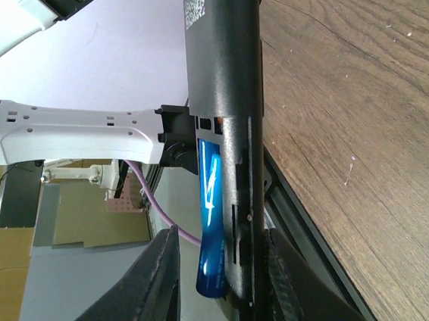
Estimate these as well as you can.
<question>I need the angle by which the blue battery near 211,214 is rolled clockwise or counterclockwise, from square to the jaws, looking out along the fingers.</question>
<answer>counterclockwise by 1°</answer>
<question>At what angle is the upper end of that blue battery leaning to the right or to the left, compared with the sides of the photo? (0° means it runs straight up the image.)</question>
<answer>to the left by 1°</answer>
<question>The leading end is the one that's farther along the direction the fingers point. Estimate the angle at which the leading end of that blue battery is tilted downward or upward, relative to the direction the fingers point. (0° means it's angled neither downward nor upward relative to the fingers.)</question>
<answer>upward by 64°</answer>
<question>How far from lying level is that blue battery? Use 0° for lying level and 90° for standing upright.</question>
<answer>7°</answer>
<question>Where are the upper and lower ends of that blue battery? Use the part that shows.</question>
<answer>209,140 and 213,298</answer>
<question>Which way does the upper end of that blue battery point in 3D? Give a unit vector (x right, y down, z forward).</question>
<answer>x=-0.02, y=-1.00, z=-0.05</answer>
